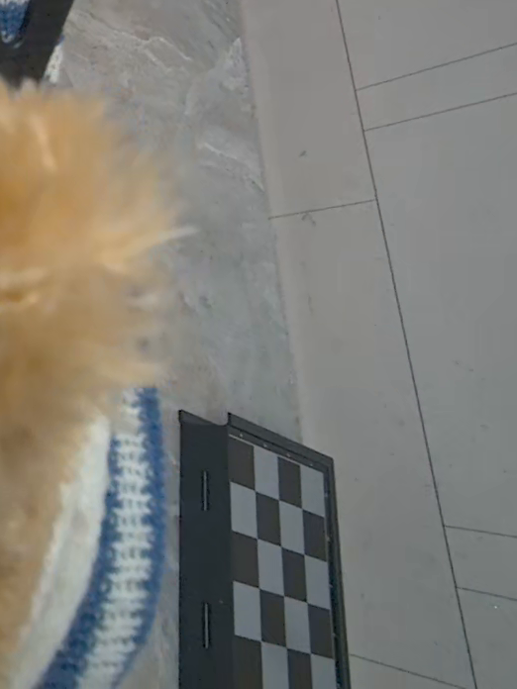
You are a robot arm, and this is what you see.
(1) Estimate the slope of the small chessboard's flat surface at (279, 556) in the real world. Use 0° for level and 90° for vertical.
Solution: 1°
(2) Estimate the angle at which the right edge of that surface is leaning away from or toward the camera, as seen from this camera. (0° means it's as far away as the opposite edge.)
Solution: away from the camera by 61°
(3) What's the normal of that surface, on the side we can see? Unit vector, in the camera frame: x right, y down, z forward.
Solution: [0.87, -0.09, -0.48]
